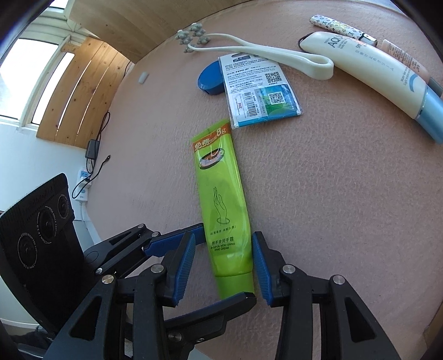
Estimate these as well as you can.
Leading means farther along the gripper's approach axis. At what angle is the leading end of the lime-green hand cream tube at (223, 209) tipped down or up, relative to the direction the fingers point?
Up by 55 degrees.

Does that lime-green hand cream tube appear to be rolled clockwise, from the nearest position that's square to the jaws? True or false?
False.

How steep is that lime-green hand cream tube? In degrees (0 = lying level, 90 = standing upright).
4 degrees.

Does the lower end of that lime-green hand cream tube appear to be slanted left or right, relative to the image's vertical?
Right.

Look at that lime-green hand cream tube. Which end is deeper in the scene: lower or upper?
The upper end.

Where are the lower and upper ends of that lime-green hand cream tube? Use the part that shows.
(240, 296) and (207, 122)

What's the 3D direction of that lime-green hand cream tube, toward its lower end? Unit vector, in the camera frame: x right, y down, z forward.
(0.18, 0.90, -0.40)

